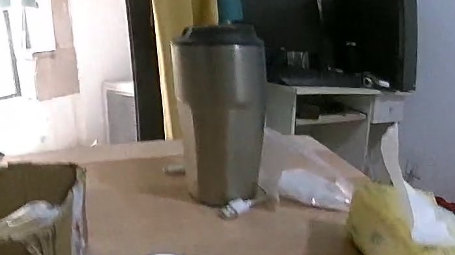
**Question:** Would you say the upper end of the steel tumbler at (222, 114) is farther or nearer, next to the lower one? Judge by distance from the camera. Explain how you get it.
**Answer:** Ends: upper (219, 21); lower (218, 208)
Axis, lower to upper (right, down, forward): [0.05, -0.95, -0.30]
Result: Nearer

